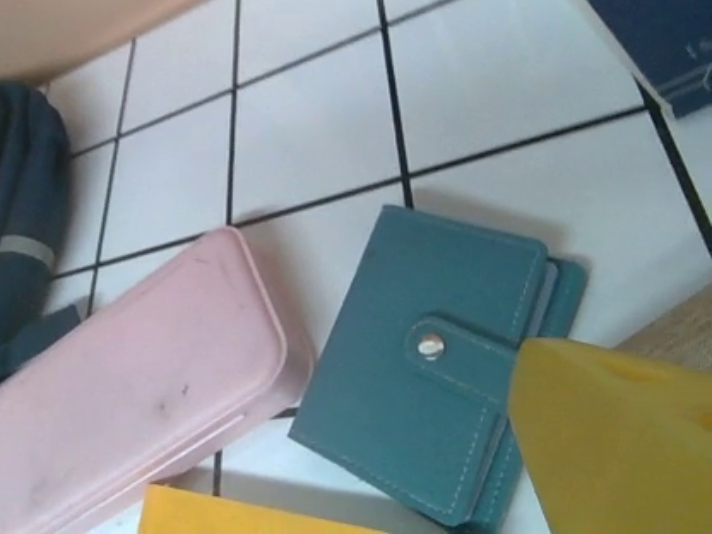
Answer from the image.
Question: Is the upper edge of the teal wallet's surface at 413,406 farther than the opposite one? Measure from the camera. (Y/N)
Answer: Y

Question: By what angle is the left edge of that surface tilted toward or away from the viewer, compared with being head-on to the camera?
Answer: 20 deg away

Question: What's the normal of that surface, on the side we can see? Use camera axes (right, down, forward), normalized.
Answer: (-0.40, -0.36, -0.84)

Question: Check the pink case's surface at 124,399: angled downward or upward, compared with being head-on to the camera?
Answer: up

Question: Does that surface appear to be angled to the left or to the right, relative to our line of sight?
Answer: left

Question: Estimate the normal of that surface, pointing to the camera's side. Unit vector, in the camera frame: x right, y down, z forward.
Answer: (-0.42, -0.37, -0.83)

